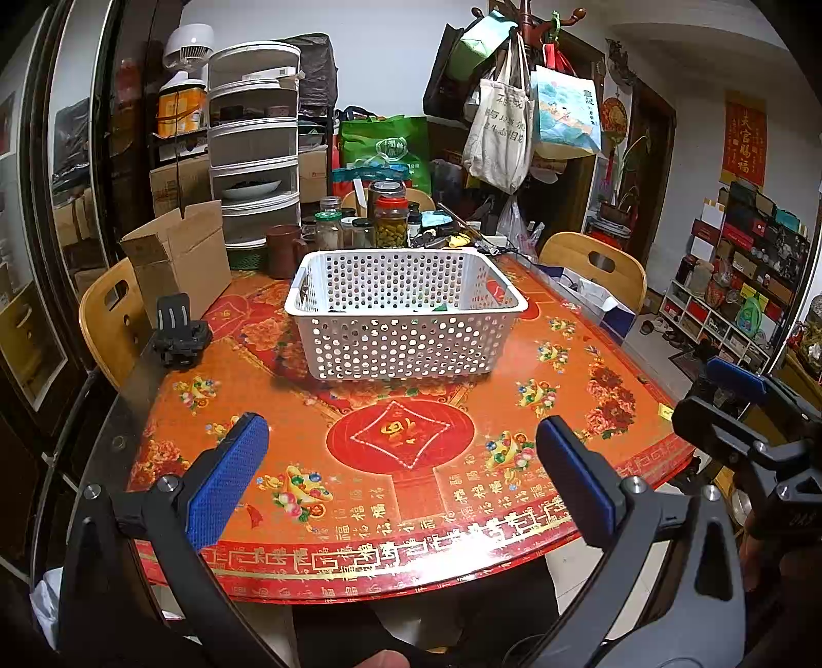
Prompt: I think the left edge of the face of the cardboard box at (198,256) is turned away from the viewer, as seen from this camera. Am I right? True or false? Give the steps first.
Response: Normal (right, down, forward): x=0.99, y=0.03, z=0.10
Result: false

